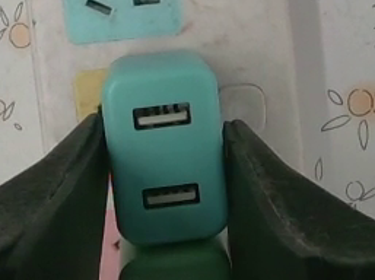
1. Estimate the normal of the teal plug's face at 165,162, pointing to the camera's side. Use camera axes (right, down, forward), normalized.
x=0.11, y=0.20, z=-0.97
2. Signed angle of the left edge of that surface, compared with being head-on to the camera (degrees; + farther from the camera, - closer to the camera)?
-4
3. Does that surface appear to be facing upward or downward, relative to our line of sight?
Down.
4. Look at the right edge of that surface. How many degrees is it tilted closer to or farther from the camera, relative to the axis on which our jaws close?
Farther by 5°.
